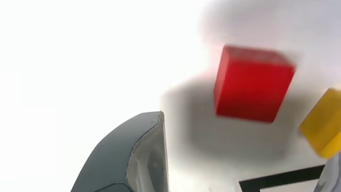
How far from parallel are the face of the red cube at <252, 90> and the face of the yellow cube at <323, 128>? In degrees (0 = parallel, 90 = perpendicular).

88°

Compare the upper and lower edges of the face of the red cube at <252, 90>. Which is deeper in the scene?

the lower edge

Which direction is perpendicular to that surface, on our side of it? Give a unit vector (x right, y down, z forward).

(-0.12, 0.44, -0.89)

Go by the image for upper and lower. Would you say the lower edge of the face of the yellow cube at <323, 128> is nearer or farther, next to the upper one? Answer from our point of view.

nearer

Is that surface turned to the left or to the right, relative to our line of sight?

to the left

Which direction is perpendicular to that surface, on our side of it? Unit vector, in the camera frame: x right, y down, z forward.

(-0.96, -0.29, -0.06)

